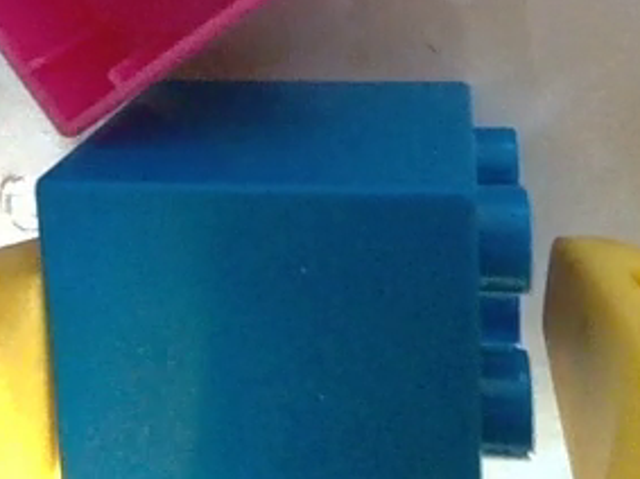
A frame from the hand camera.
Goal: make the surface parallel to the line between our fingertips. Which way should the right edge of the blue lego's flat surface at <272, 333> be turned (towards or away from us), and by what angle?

Turn it 7 deg away from us.

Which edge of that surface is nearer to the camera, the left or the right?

The right edge.

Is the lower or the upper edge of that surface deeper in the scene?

The lower edge.

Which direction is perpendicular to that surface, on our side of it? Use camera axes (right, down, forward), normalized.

(-0.11, 0.41, -0.90)

